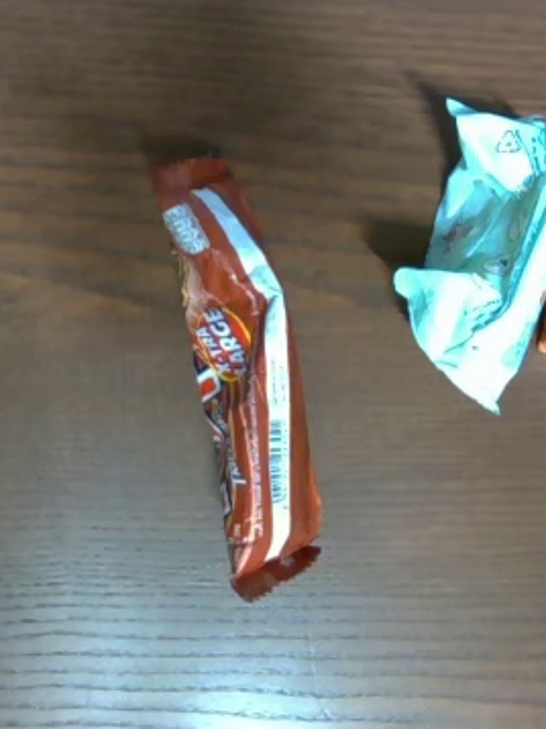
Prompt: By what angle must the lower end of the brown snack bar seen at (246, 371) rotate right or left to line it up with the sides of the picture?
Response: turn it left by 12 degrees

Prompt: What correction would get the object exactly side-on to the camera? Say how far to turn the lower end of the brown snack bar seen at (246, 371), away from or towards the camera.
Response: turn it away from the camera by 2 degrees

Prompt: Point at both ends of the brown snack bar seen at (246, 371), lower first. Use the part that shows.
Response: (290, 588) and (202, 157)

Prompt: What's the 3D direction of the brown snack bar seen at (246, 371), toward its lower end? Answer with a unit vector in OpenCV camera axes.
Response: x=0.20, y=0.98, z=-0.03

